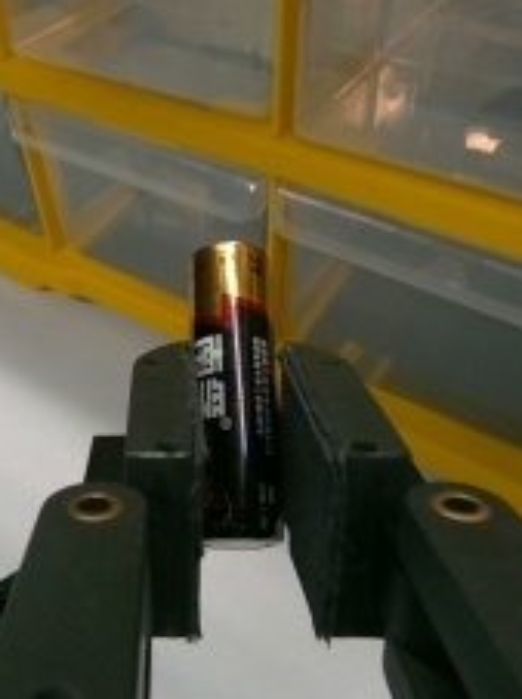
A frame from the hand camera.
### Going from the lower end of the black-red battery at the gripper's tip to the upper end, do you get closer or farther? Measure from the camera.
farther

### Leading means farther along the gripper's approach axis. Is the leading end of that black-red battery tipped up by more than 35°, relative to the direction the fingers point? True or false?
true

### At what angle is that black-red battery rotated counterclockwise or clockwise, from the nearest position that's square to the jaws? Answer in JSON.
{"direction": "counterclockwise", "degrees": 2}

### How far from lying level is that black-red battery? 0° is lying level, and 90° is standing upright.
21°

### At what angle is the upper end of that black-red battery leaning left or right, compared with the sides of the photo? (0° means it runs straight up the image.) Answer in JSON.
{"direction": "left", "degrees": 4}

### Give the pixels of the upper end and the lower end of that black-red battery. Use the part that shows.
226,242 and 245,543

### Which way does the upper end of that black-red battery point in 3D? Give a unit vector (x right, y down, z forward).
(-0.07, -0.93, 0.35)

